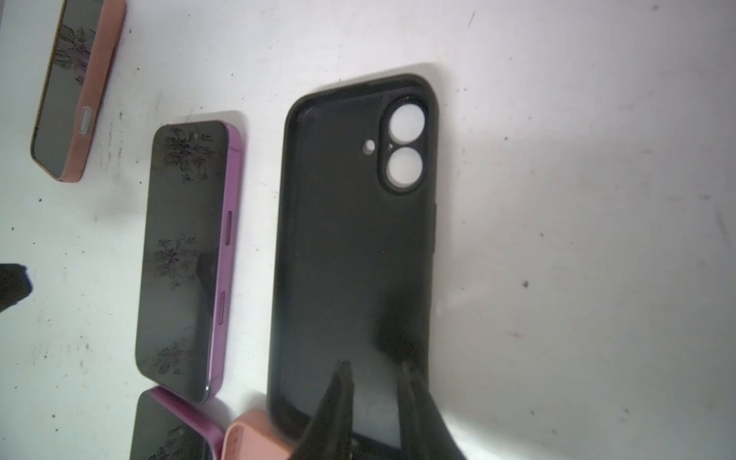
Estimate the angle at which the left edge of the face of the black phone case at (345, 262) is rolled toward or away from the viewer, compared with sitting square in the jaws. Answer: 20 degrees away from the viewer
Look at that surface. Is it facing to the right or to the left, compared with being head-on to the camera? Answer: to the left
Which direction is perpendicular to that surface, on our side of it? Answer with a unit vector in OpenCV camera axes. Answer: (-0.36, -0.05, -0.93)
